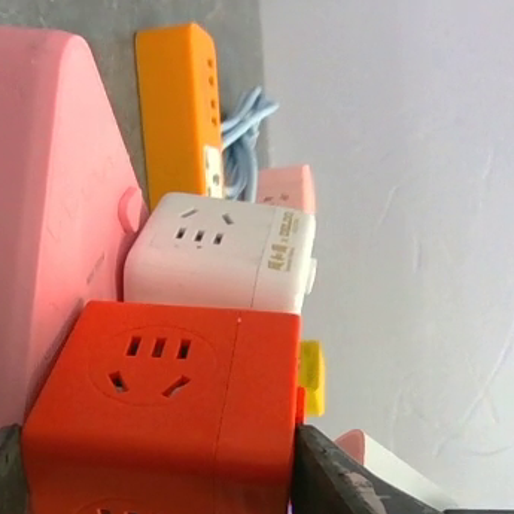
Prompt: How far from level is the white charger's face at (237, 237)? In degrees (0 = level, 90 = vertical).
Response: 74 degrees

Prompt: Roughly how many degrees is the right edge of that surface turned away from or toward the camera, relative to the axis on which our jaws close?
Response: 2 degrees away from the camera

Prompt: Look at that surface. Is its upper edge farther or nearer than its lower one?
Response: farther

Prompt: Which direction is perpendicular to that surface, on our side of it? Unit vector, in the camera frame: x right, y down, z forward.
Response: x=0.13, y=-0.80, z=-0.58

